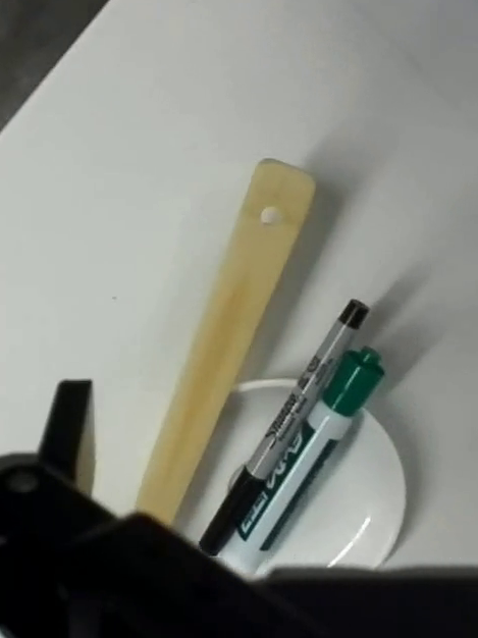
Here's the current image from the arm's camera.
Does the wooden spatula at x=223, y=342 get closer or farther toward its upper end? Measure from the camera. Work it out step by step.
Ends: upper x=293, y=166; lower x=153, y=518
Axis, lower to upper (right, down, forward): (0.35, -0.89, -0.30)
Result: Closer.
